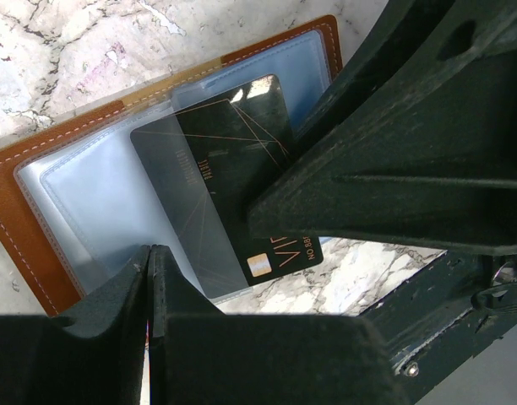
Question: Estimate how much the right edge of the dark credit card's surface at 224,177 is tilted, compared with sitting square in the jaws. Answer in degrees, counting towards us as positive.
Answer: -3

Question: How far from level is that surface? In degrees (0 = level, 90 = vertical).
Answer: 20 deg

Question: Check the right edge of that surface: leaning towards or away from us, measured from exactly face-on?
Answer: Away

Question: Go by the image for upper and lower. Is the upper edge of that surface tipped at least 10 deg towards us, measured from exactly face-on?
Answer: Yes

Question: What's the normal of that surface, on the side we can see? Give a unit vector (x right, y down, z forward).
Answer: [0.28, 0.42, -0.86]

